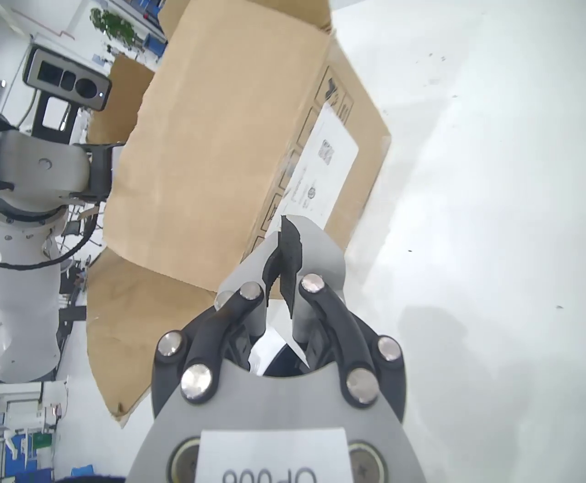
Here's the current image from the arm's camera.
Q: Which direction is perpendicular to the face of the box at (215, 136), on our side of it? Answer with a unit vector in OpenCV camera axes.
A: (-0.02, 0.10, -0.99)
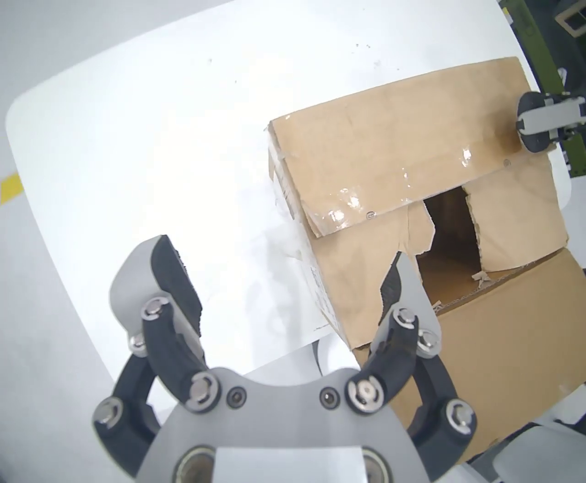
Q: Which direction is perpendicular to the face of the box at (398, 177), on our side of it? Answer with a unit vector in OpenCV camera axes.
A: (0.13, 0.05, -0.99)
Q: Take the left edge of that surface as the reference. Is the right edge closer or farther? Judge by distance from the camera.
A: farther
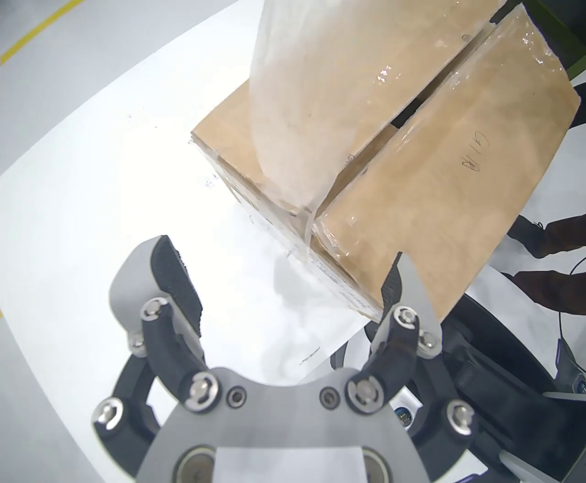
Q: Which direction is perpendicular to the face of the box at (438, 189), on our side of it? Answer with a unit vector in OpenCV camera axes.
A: (0.08, -0.14, -0.99)
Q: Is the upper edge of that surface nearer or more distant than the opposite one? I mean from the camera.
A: more distant
